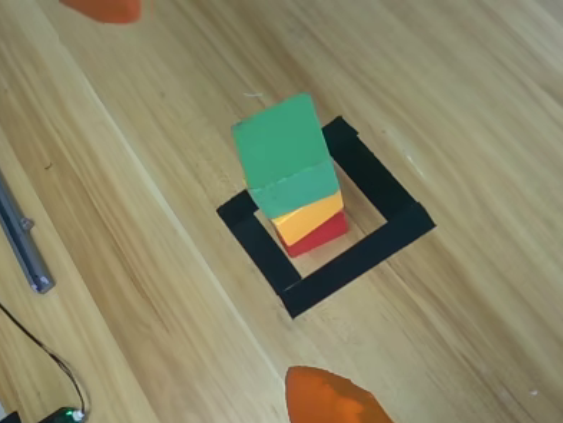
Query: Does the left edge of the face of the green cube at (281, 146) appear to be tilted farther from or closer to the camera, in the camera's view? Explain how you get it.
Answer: Normal (right, down, forward): [-0.22, -0.35, -0.91]
Result: Farther
